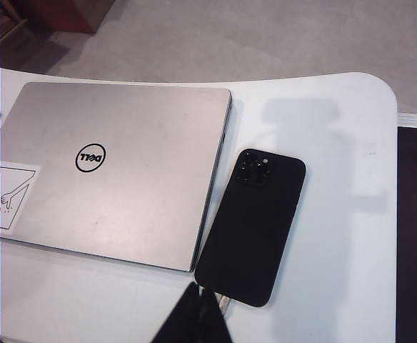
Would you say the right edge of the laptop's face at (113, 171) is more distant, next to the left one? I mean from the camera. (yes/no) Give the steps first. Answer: Normal (right, down, forward): [-0.25, -0.41, -0.88]
Result: No.
